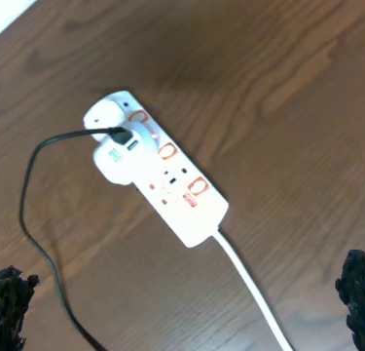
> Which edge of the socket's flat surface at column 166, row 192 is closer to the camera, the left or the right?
right
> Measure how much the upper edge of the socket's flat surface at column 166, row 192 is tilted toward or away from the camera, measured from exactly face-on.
1 degree away
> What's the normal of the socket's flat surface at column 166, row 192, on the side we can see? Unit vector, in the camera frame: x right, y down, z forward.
x=-0.19, y=-0.07, z=-0.98
